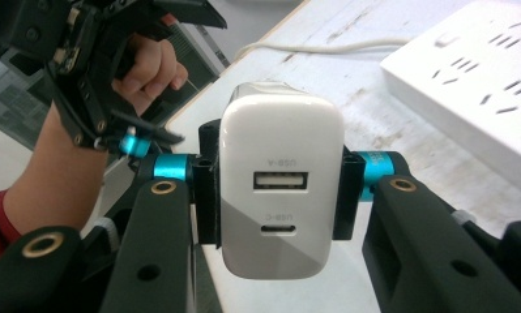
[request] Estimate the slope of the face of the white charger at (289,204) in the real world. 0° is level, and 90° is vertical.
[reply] 71°
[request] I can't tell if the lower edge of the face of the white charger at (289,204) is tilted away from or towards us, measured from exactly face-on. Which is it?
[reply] away from us
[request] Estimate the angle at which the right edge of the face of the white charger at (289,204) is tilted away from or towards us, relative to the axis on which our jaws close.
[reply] 1° towards us
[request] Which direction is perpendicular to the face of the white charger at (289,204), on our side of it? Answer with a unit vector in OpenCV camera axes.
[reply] x=0.04, y=0.30, z=-0.95
